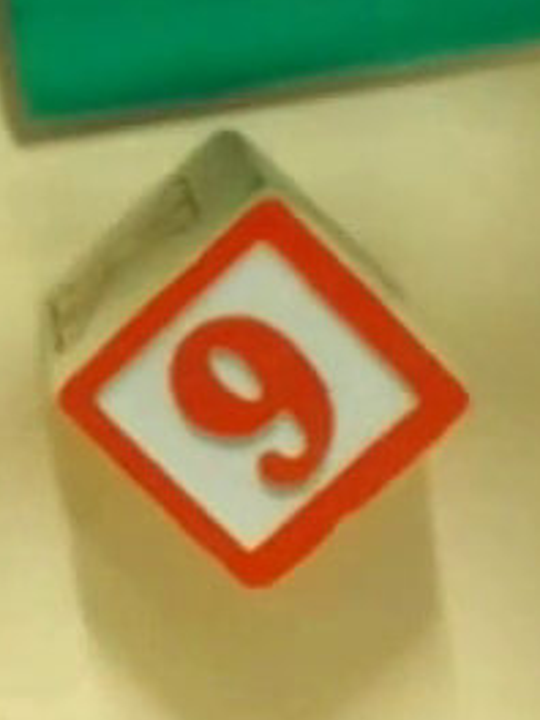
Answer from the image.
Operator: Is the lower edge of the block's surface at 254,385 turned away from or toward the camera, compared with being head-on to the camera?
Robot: Away from the camera.
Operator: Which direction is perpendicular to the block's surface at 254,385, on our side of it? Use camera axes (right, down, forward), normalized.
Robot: [0.09, 0.30, -0.95]
